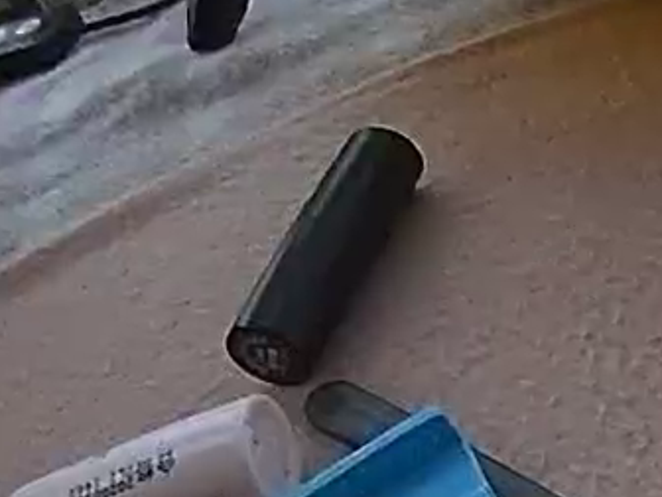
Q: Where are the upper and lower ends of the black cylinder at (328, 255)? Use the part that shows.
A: (398, 130) and (263, 384)
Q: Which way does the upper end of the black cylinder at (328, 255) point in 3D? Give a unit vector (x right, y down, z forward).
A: [0.36, -0.74, 0.57]
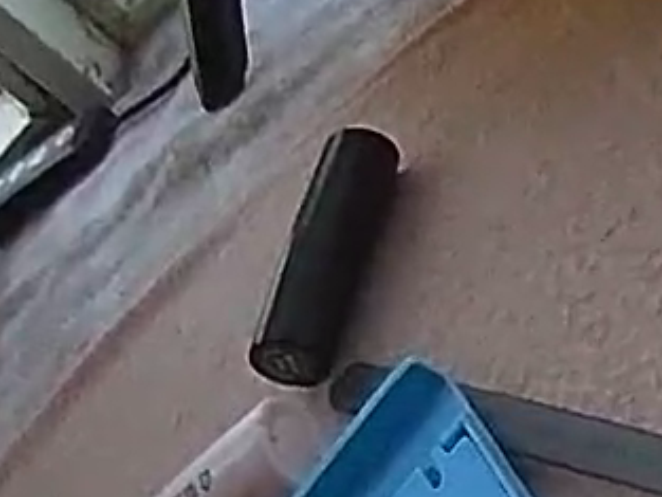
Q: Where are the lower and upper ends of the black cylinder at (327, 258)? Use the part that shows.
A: (287, 388) and (373, 130)
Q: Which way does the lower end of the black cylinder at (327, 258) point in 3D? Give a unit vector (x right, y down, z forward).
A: [-0.24, 0.80, -0.54]
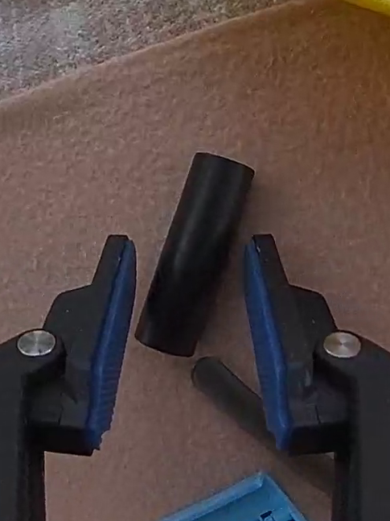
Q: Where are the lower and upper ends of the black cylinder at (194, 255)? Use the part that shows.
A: (162, 352) and (226, 158)
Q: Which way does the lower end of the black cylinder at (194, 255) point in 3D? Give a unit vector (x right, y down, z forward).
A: [-0.31, 0.95, 0.09]
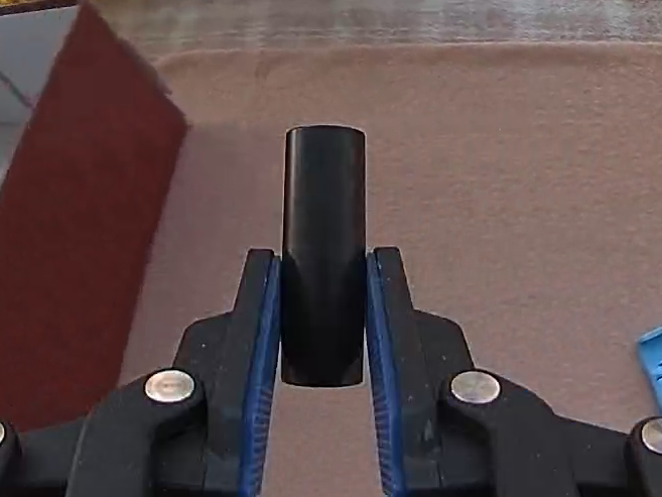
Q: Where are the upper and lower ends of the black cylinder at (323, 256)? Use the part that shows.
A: (323, 126) and (324, 386)
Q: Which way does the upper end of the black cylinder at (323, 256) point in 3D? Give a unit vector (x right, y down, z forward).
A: [0.00, -0.99, 0.12]
